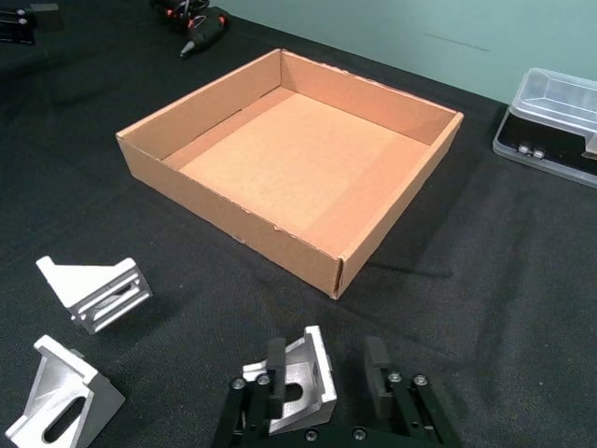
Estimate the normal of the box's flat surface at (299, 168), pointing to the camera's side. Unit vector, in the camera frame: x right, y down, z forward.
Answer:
(0.05, -0.67, -0.74)
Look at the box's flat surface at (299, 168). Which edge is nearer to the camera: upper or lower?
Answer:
the lower edge
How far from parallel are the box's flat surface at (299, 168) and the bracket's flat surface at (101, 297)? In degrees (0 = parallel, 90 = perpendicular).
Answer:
89°
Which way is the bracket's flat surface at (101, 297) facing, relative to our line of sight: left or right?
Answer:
right
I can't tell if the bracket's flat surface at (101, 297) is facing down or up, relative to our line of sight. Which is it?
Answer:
down
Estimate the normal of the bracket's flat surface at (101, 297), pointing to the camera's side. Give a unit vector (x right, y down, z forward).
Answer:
(0.71, 0.55, -0.44)
